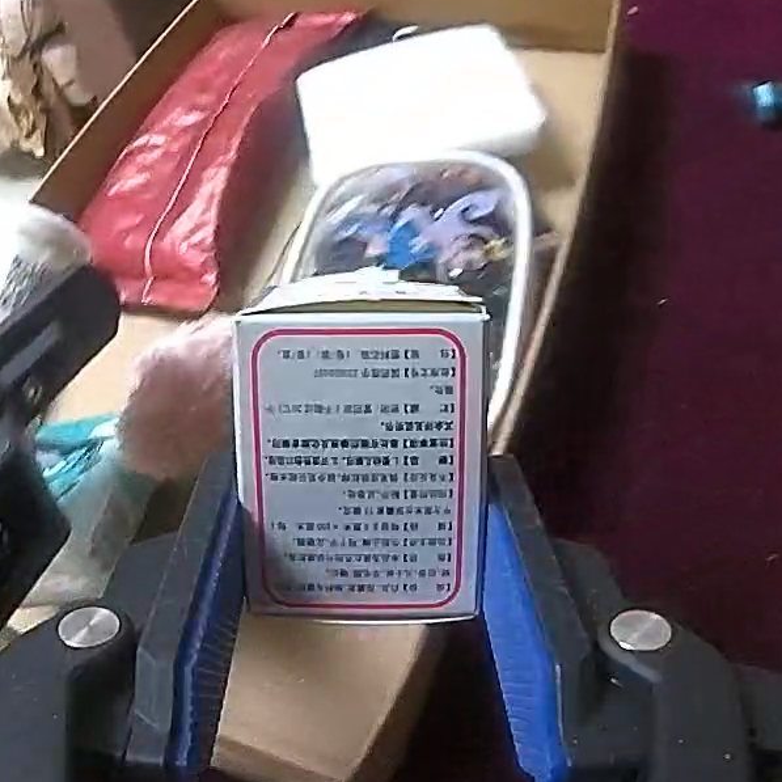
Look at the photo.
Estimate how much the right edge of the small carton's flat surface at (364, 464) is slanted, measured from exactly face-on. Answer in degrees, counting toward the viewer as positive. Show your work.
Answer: Normal (right, down, forward): x=0.00, y=0.18, z=-0.98
Result: 2
